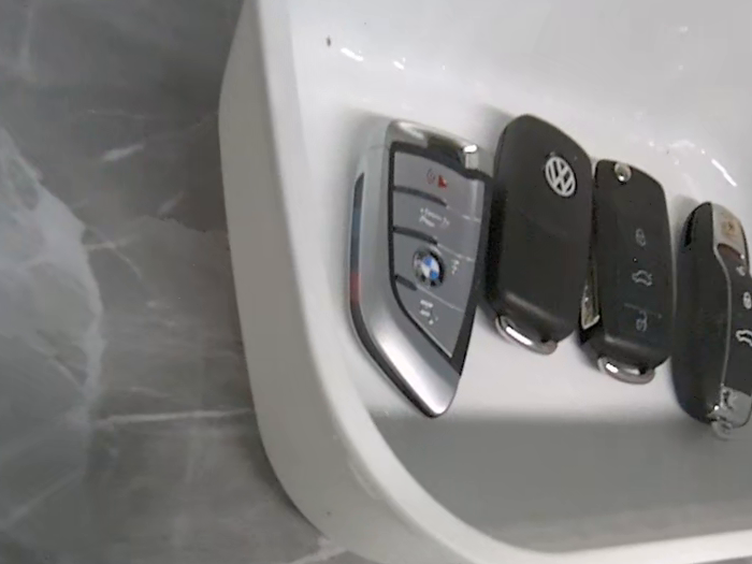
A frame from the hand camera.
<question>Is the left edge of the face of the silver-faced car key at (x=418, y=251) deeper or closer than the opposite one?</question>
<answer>Closer.</answer>
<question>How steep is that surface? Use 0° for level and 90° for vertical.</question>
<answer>2 degrees.</answer>
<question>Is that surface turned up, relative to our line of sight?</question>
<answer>Yes.</answer>
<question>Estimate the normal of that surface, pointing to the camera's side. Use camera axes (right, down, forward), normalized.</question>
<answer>x=0.46, y=-0.39, z=-0.80</answer>
